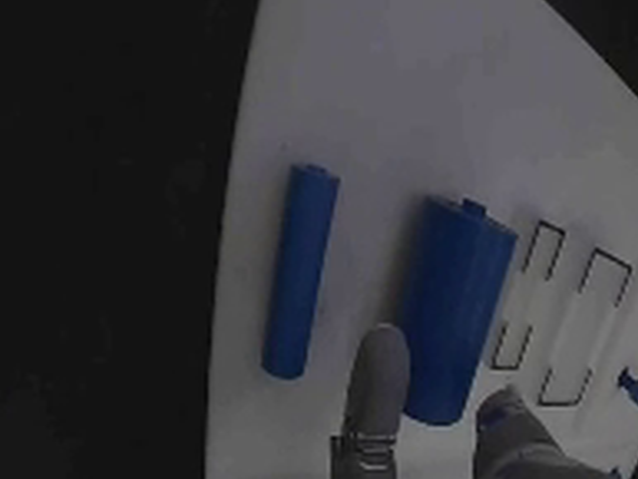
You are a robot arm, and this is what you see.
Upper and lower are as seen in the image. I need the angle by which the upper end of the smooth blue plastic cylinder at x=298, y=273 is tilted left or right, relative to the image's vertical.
10° right
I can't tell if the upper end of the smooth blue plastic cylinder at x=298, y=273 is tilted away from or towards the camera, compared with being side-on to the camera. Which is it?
towards
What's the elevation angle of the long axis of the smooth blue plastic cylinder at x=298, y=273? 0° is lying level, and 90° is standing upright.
3°
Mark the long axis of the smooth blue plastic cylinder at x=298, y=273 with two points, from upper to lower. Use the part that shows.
x=318, y=166 and x=281, y=378
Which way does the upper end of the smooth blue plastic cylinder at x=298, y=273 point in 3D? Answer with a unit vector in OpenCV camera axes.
x=0.22, y=-0.97, z=-0.10
